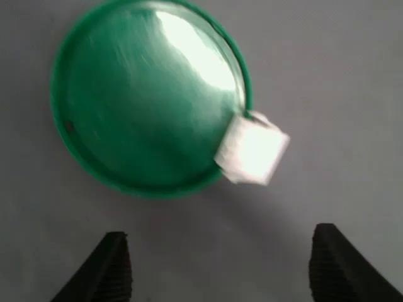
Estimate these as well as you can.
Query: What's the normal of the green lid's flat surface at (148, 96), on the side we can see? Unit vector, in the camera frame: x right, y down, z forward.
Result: x=-0.01, y=0.20, z=-0.98
